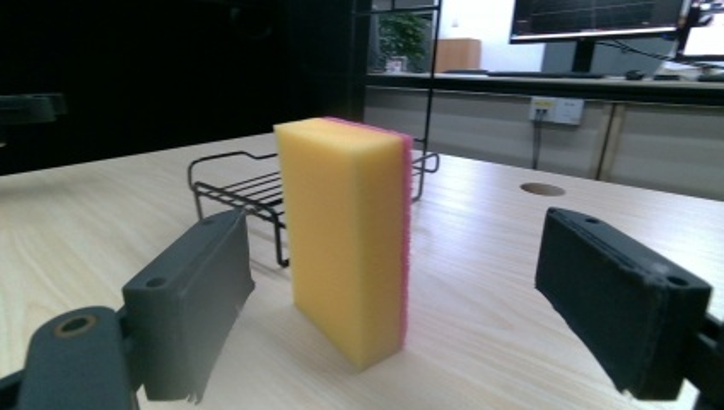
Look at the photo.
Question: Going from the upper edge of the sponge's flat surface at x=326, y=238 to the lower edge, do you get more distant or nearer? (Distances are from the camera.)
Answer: More distant

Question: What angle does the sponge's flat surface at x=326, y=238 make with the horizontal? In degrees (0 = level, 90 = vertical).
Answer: 88 deg

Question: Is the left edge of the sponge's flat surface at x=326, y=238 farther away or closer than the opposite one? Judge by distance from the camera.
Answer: Farther away

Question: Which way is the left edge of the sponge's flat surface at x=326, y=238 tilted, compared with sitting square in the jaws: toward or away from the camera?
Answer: Away

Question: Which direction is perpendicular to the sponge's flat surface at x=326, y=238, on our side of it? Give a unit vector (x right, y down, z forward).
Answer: (-0.79, 0.25, -0.57)

